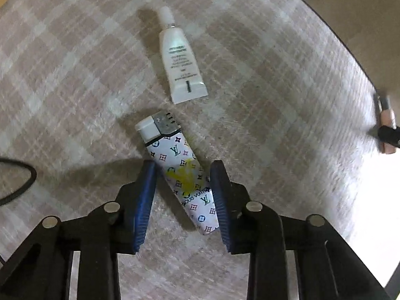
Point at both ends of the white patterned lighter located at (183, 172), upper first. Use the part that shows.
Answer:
(152, 114) and (215, 229)
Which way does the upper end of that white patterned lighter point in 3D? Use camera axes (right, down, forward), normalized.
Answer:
(-0.47, -0.88, -0.08)
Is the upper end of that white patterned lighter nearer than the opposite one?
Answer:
Yes
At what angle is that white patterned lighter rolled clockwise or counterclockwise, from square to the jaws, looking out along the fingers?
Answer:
CCW by 31 degrees
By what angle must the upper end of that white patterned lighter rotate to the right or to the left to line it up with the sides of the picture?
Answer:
Turn it right by 29 degrees
